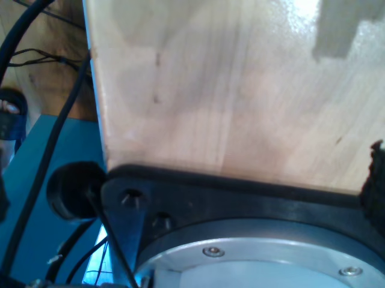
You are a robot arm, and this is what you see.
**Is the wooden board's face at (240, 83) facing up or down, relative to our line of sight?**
Down

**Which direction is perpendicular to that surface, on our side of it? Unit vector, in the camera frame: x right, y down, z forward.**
x=-0.12, y=0.69, z=-0.71

